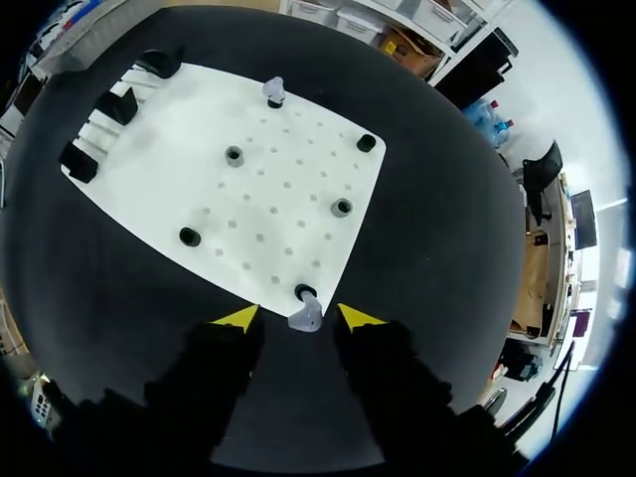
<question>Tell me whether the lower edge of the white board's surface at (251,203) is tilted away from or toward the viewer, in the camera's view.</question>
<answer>toward the viewer</answer>
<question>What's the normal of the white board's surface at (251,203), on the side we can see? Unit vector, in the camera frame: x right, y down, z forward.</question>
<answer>(0.26, -0.09, -0.96)</answer>
